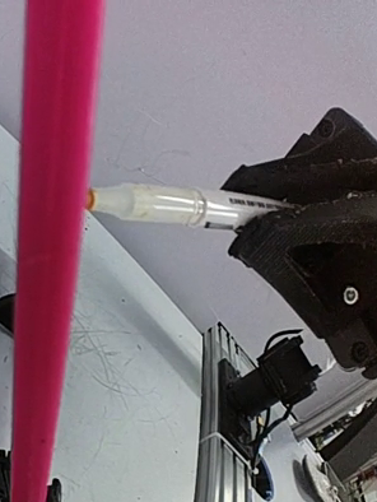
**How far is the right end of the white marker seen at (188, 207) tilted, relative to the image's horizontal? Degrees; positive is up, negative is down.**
-3

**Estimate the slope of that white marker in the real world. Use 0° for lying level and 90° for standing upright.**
28°.

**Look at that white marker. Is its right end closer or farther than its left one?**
Farther.

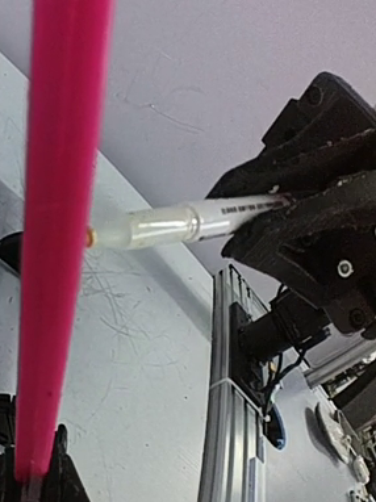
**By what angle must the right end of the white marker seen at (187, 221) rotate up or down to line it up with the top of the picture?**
Turn it 12° down.

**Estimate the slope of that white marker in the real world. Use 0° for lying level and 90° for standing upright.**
30°.

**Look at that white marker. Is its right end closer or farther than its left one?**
Farther.

